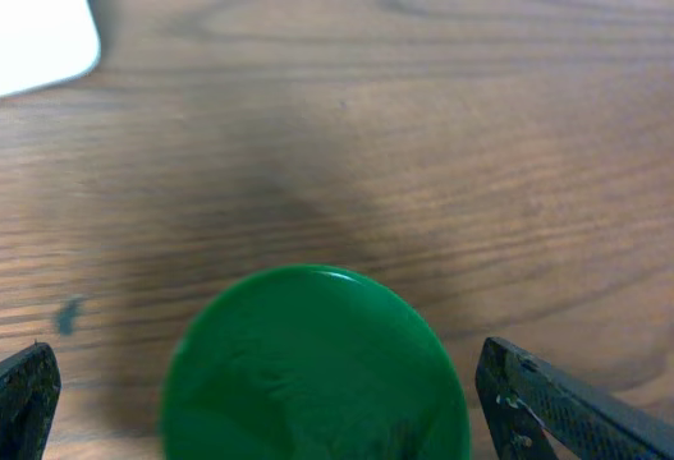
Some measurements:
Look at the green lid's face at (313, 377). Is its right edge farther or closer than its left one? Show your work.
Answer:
Normal (right, down, forward): (0.24, -0.35, -0.91)
Result: farther
